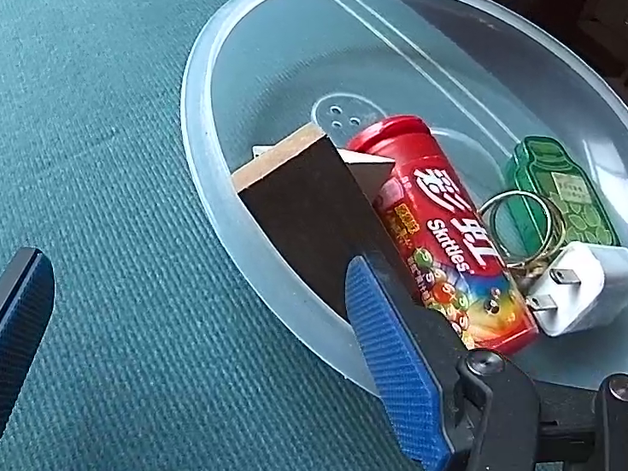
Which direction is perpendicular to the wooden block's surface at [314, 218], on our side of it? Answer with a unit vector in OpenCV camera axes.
(0.30, 0.34, -0.89)
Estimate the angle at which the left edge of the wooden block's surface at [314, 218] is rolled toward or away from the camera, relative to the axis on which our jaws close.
4 degrees toward the camera.
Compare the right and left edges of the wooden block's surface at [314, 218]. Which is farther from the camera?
The right edge.
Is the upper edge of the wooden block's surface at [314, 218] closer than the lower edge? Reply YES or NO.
YES
